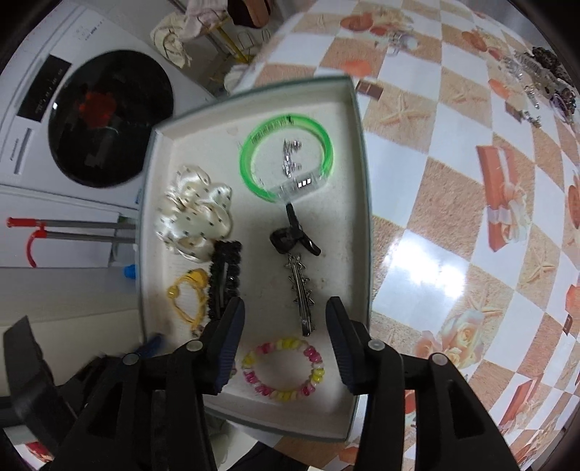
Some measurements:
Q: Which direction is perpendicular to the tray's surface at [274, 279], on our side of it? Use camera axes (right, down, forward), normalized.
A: (-0.28, -0.09, -0.95)
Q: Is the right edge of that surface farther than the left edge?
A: no
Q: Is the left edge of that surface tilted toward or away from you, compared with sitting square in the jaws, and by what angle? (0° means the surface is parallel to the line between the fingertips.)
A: away by 18 deg
